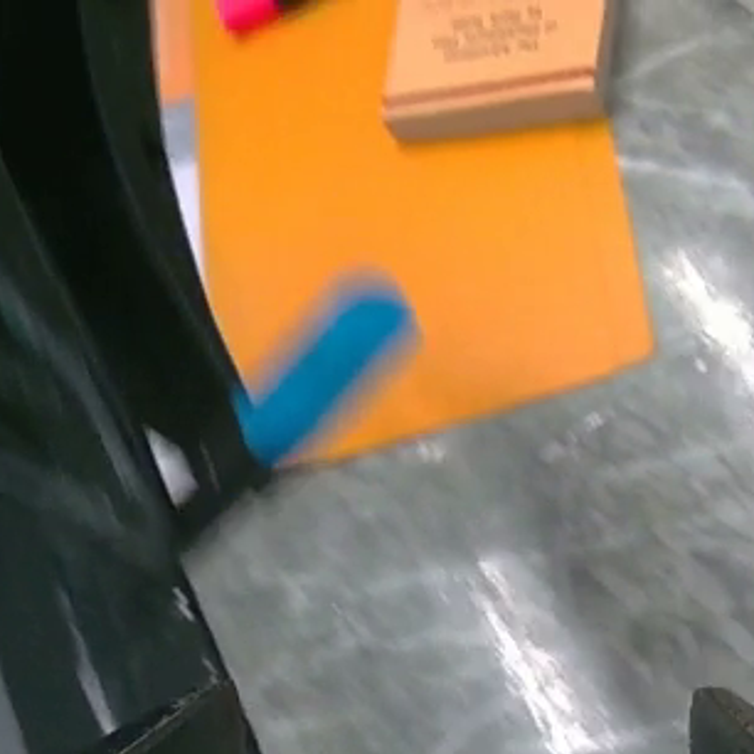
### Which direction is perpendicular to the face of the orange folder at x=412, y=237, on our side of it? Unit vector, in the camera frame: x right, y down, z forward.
x=-0.48, y=-0.36, z=-0.80

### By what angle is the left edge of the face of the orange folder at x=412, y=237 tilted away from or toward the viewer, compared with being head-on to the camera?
away from the viewer by 30°

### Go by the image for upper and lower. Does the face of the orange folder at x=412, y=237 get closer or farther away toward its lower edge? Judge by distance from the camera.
closer

